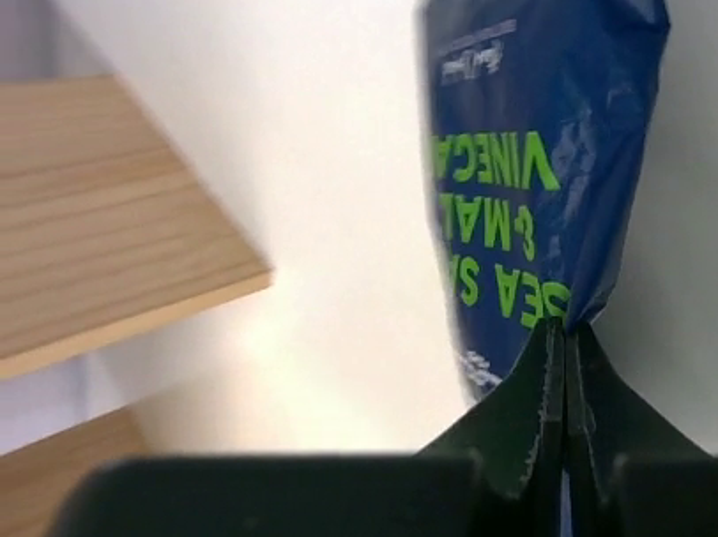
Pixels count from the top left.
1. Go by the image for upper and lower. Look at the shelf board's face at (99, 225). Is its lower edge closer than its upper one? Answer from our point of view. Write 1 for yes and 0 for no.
1
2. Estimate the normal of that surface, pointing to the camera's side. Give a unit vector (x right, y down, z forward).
(0.18, -0.70, -0.69)
